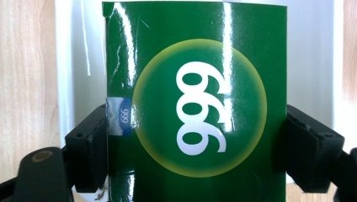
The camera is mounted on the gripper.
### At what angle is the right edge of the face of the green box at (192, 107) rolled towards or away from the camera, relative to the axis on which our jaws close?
Away by 2°

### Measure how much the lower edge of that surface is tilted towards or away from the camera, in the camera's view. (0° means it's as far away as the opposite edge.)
Away by 4°

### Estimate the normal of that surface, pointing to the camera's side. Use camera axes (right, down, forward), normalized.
x=0.05, y=0.04, z=-1.00

